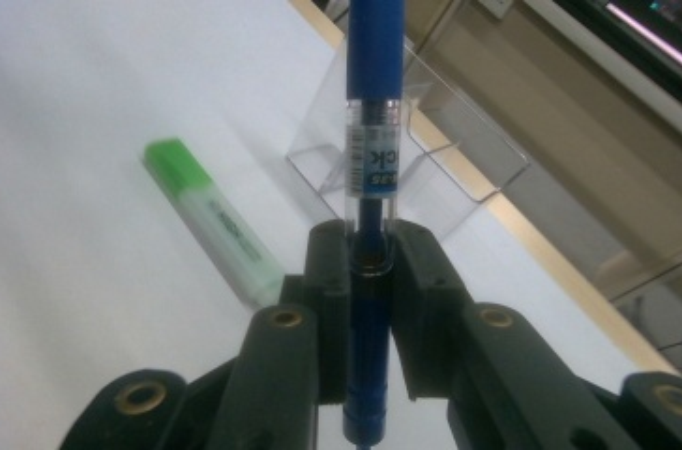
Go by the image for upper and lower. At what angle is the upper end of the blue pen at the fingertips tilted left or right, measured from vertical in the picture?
2 deg right

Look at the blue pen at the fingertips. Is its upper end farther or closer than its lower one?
Closer

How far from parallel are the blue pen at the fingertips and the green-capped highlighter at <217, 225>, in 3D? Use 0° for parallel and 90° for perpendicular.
49 deg

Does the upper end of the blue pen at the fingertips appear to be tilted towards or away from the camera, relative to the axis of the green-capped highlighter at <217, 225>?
Towards the camera

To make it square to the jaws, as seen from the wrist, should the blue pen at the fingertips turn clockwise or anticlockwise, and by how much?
0 deg

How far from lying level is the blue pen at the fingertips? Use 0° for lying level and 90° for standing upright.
48 deg

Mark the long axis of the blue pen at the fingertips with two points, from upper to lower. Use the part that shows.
<378, 0> and <365, 447>

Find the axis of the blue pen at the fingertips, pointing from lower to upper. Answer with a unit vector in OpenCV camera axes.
[0.01, -0.97, -0.24]

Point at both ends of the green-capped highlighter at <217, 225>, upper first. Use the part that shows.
<154, 142> and <276, 302>

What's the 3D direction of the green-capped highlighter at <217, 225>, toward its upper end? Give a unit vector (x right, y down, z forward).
[-0.64, -0.74, 0.23]

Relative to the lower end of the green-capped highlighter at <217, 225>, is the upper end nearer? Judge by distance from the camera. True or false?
False

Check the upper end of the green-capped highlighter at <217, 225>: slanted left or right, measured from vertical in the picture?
Left

